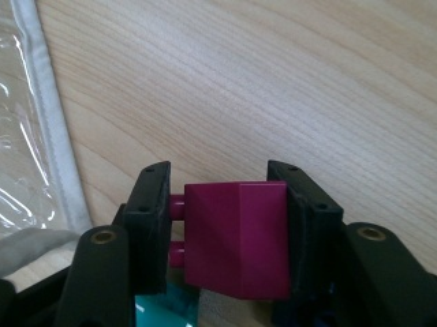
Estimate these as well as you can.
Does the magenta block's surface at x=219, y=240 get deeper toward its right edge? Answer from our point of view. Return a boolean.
false

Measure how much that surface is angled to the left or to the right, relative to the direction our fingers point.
to the left by 29 deg

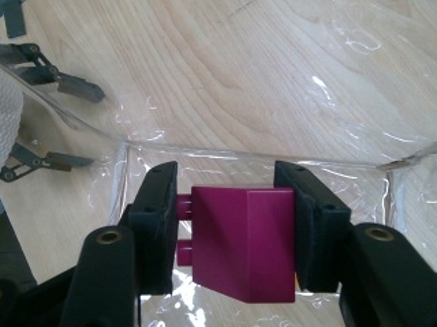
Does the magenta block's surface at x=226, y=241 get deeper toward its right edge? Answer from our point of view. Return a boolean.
false

